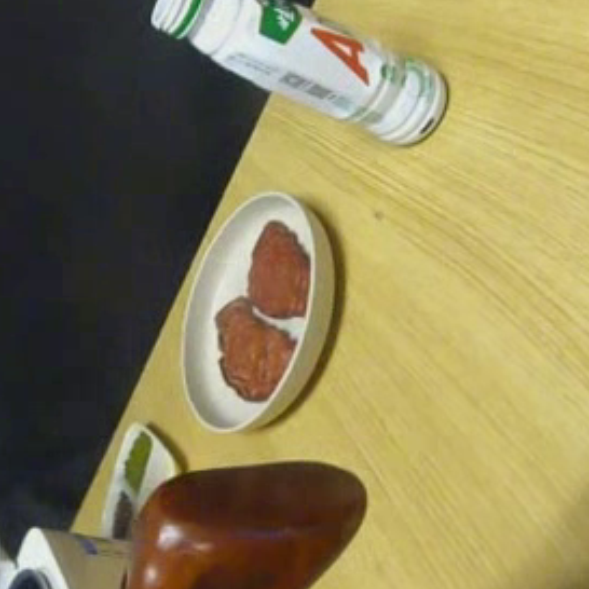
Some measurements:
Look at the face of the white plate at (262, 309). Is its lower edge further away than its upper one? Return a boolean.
false
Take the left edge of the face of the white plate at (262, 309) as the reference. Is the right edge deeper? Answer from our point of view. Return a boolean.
false
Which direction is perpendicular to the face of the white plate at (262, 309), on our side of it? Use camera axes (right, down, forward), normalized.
x=-0.83, y=-0.19, z=-0.53
